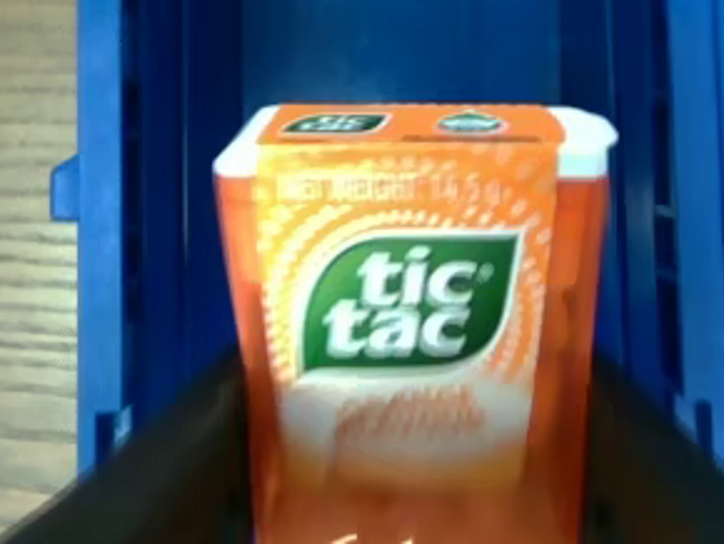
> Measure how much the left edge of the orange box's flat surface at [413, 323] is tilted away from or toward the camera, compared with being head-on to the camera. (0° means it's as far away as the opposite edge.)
0°
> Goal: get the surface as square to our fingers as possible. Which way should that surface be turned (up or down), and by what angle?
Turn it down by 16°
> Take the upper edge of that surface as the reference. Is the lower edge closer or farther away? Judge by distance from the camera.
Farther away
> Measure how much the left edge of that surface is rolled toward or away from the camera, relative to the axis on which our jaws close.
Toward the camera by 3°
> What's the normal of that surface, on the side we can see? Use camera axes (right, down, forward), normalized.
x=-0.07, y=0.38, z=-0.92
